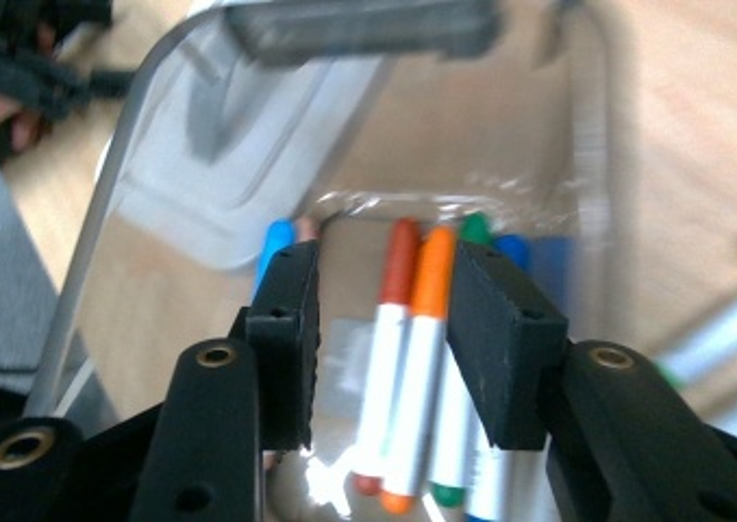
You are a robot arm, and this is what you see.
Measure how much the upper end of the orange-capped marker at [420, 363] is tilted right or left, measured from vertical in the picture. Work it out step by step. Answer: Ends: upper [442, 226]; lower [396, 513]
Result: right by 9°
